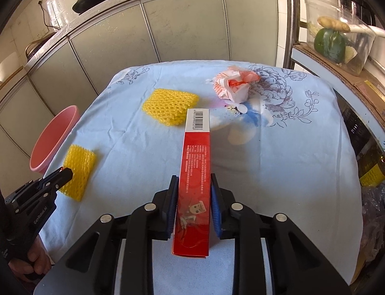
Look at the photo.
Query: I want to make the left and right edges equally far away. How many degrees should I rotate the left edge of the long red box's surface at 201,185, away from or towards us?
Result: turn it towards us by 3 degrees
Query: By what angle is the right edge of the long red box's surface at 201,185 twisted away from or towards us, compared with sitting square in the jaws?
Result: towards by 6 degrees
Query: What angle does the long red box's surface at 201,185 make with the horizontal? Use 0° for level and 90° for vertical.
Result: 5 degrees
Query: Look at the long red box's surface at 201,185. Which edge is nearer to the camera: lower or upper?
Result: lower
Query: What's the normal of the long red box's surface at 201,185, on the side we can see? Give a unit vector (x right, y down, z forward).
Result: [-0.10, -0.60, -0.79]
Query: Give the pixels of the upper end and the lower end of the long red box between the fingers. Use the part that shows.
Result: 198,108 and 190,257
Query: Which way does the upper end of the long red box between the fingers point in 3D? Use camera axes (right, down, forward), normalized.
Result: [0.05, -0.80, 0.60]
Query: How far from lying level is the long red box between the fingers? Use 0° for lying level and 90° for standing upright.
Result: 3 degrees
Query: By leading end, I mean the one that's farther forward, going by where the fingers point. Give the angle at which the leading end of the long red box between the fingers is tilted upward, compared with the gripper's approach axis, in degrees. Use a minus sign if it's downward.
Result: 35
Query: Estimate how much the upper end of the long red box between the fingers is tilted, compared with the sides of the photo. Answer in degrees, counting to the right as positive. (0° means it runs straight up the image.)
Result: 3
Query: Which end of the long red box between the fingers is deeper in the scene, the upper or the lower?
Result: upper
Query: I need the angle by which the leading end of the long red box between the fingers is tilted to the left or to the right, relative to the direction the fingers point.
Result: right by 4 degrees
